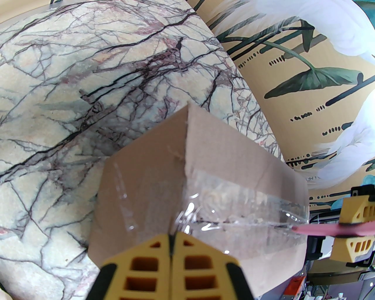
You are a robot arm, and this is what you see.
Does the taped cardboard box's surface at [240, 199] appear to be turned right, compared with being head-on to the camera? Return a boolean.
true
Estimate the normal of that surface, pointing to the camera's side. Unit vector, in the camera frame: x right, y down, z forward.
x=0.62, y=-0.22, z=-0.75
